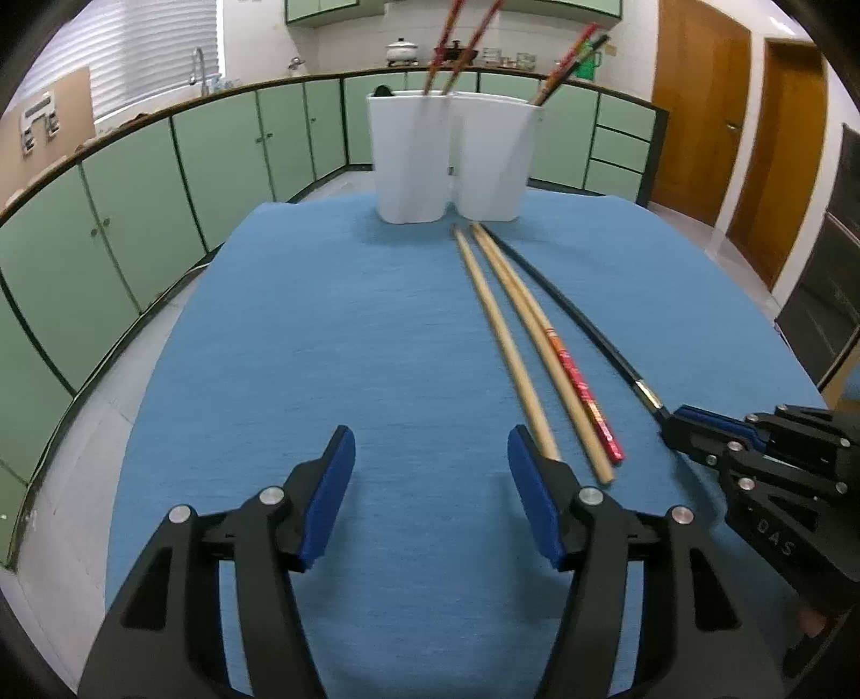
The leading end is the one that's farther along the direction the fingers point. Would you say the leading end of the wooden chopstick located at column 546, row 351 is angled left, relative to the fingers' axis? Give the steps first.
Ends: upper column 473, row 224; lower column 607, row 484
Axis, lower to upper (right, down, forward): [-0.16, -0.72, 0.68]
Fingers: [-0.01, -0.26, 0.97]
Result: yes
